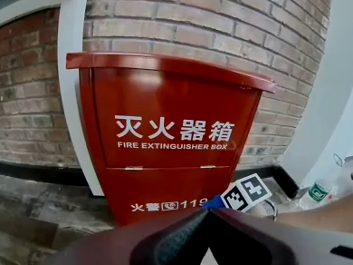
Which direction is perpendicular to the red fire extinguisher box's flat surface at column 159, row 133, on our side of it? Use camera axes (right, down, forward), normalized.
[0.06, 0.47, -0.88]
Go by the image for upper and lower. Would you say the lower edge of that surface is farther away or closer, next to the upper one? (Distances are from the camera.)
Farther away
